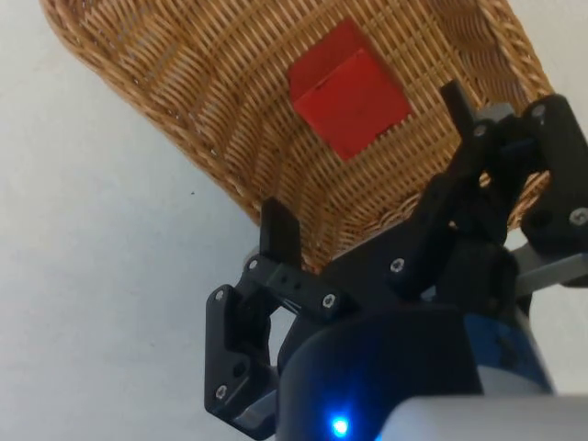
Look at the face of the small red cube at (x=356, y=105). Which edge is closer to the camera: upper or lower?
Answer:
upper
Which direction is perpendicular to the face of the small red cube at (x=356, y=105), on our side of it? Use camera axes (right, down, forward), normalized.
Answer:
[0.01, 0.61, -0.79]
